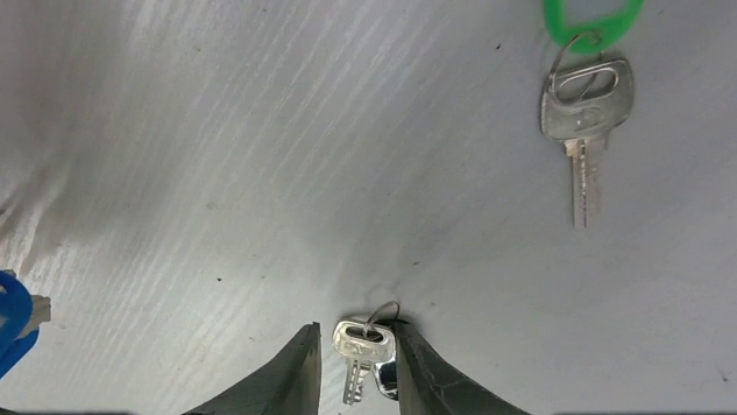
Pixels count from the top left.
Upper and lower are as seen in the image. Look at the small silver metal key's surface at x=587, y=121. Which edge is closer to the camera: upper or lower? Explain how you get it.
Normal (right, down, forward): [0.04, 0.50, -0.86]
Result: the upper edge

